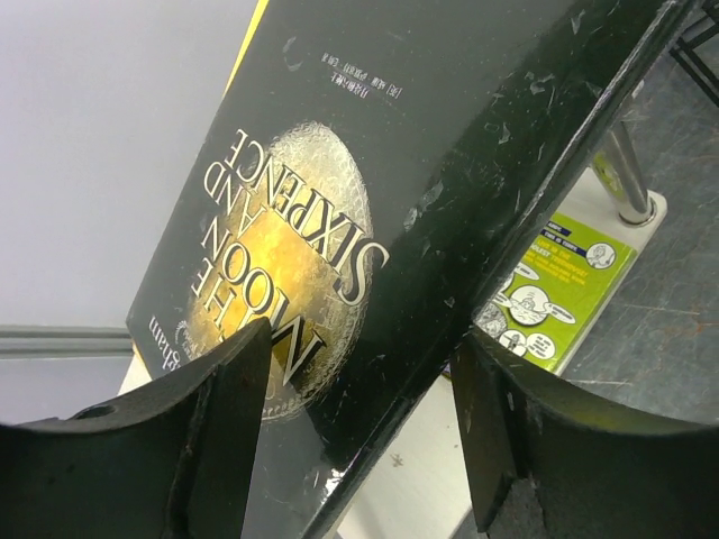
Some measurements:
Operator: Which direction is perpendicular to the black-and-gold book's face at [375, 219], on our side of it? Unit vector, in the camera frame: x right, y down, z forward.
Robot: (-0.62, -0.12, -0.78)
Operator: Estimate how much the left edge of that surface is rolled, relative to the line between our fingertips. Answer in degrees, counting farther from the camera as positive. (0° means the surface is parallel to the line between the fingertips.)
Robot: 37
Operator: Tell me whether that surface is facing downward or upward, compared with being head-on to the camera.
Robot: Up
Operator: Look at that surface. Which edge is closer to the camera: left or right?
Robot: Right
